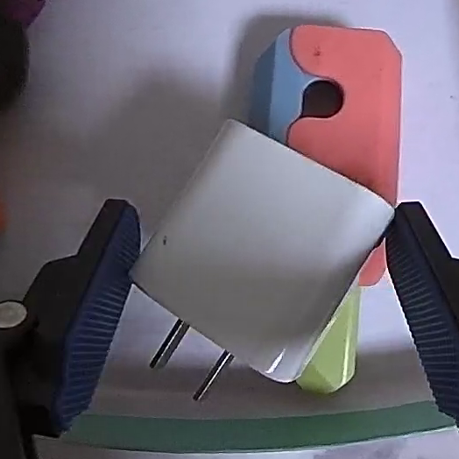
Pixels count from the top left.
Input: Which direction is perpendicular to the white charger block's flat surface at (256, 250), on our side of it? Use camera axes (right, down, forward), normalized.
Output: (-0.20, -0.16, -0.97)
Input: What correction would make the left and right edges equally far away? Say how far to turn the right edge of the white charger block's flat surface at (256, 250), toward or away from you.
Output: Turn it 9° away from me
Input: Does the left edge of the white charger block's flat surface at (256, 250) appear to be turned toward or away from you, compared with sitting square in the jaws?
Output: Away from me
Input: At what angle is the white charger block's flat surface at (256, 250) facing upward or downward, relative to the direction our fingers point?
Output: 41° upward
